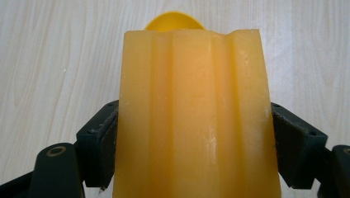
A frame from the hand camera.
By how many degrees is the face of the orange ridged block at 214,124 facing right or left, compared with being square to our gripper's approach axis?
4 degrees right.
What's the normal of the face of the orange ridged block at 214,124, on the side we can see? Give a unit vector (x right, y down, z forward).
[0.06, -0.18, -0.98]
